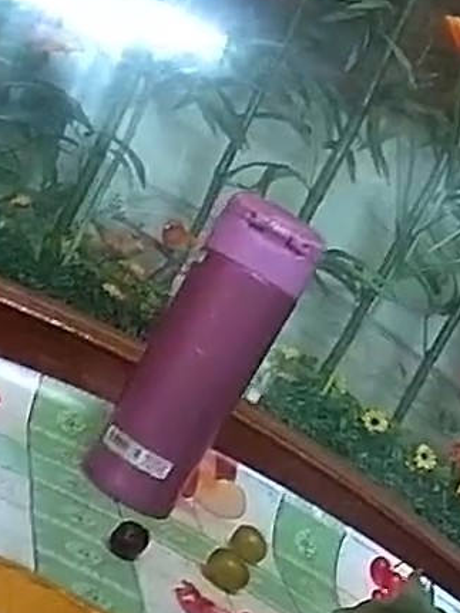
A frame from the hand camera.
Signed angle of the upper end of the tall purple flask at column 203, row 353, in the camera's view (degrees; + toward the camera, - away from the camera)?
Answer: 5
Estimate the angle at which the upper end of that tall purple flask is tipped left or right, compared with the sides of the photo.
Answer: Right by 30 degrees
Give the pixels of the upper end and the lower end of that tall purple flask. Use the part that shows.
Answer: column 284, row 210 and column 117, row 500
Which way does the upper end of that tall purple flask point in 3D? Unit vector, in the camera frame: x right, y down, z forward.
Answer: x=0.51, y=-0.86, z=-0.02
